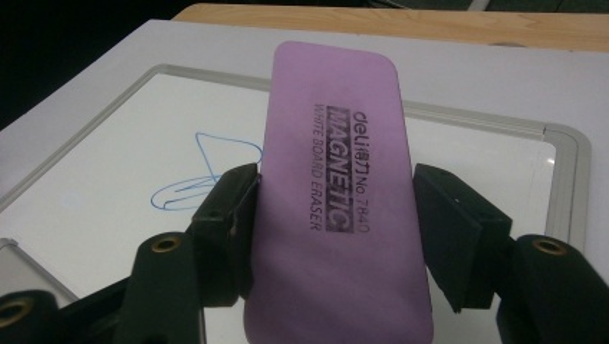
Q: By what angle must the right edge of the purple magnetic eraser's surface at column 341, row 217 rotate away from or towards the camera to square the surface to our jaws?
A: Turn it towards the camera by 4°.
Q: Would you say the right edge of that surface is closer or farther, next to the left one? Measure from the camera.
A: Farther.
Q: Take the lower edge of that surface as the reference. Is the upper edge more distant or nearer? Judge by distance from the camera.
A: More distant.
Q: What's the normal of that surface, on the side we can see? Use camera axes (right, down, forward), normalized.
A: x=0.08, y=-0.47, z=-0.88
